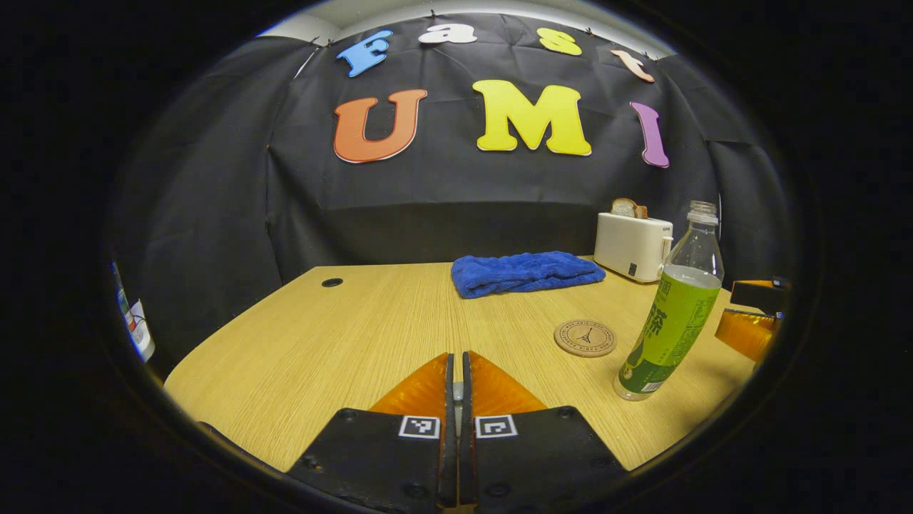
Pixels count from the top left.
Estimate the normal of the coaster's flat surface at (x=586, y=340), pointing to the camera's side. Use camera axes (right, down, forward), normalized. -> (-0.03, -0.95, -0.30)
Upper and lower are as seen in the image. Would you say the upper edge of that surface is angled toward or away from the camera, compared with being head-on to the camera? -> away
